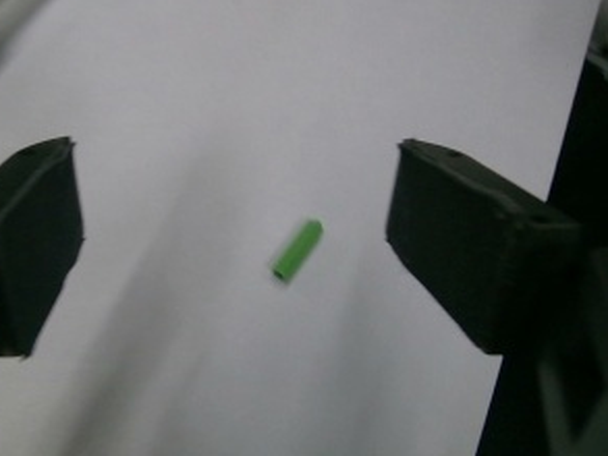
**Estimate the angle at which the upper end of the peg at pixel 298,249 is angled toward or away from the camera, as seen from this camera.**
Away from the camera by 31 degrees.

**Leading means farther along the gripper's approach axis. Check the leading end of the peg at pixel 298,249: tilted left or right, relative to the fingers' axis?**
Right.

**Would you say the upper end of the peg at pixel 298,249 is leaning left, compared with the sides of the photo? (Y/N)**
N

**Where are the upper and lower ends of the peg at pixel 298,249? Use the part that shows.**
320,220 and 276,278

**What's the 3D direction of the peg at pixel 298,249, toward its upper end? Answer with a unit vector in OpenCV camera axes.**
x=0.51, y=-0.67, z=0.54

